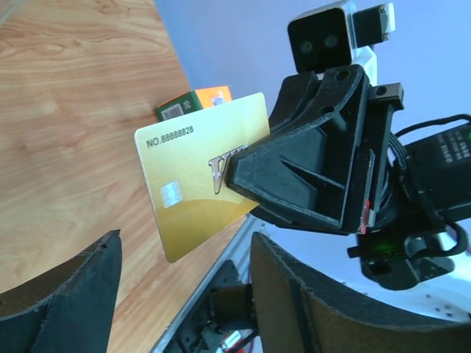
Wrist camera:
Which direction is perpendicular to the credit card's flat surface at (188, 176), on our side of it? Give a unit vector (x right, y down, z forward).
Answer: x=0.75, y=0.03, z=-0.66
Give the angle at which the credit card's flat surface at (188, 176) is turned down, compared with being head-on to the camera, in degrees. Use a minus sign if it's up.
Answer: 2
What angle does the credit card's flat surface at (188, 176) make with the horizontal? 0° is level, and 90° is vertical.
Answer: 25 deg
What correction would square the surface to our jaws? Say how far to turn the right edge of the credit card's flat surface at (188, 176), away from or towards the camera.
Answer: turn it towards the camera by 40 deg
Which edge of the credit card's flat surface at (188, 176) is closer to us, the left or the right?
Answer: the left edge
